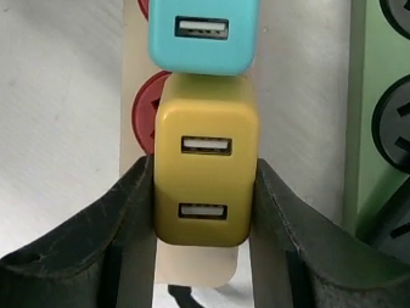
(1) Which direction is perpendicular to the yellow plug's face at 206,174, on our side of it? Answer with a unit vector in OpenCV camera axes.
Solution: x=0.00, y=0.32, z=-0.95
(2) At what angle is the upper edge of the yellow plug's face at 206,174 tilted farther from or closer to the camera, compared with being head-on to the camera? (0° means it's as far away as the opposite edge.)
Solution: 21 deg closer to the camera
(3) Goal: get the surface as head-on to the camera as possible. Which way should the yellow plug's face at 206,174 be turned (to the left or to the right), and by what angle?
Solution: 0 deg
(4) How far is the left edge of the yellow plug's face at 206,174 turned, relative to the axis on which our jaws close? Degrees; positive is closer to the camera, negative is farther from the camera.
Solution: 0
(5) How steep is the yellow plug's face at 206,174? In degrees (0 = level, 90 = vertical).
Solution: 10 deg
